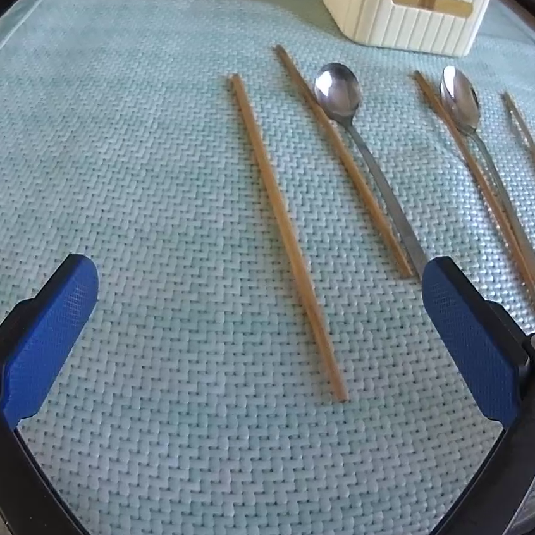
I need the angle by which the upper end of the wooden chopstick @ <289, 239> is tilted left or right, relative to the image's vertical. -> 18° left
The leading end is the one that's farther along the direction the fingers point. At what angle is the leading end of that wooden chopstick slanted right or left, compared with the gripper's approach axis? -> 14° left
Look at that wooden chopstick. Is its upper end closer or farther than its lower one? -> farther
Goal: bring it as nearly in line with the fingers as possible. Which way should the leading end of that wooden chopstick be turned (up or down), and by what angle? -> turn it 28° down
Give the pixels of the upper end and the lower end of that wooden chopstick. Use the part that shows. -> <234, 74> and <343, 402>
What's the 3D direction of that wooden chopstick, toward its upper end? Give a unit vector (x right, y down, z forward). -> x=-0.24, y=-0.86, z=0.46
